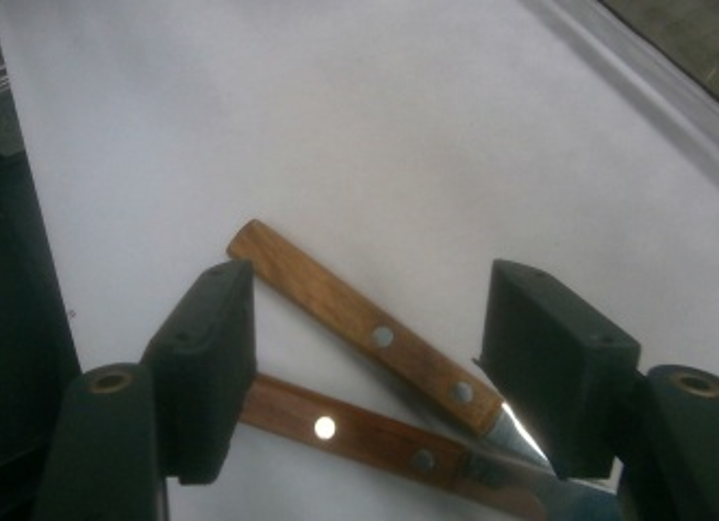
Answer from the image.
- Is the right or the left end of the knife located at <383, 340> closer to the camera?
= right
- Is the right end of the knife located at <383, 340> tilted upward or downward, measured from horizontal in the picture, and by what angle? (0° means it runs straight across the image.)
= 37 degrees down
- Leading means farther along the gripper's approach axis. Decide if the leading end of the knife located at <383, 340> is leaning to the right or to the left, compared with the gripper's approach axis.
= left
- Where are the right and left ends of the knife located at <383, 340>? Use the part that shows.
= <550, 464> and <238, 232>
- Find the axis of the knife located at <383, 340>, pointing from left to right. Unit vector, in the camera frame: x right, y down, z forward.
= (0.79, 0.54, -0.29)
